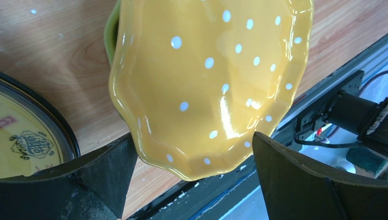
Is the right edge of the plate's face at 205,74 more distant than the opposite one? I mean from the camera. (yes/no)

Yes.

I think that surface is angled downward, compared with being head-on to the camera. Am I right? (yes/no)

Yes.

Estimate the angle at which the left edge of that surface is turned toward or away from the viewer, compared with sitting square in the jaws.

Toward by 35 degrees.

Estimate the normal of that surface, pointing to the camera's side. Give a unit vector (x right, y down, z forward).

(0.56, 0.34, -0.75)

